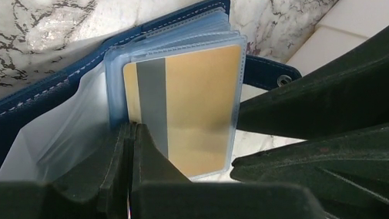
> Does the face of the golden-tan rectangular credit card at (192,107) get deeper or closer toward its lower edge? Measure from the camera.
deeper
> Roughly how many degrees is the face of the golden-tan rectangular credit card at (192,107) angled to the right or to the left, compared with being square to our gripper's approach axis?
16° right
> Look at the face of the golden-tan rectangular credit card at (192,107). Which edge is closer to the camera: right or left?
left
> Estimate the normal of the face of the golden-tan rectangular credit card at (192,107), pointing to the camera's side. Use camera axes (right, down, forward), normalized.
[0.38, 0.59, -0.71]
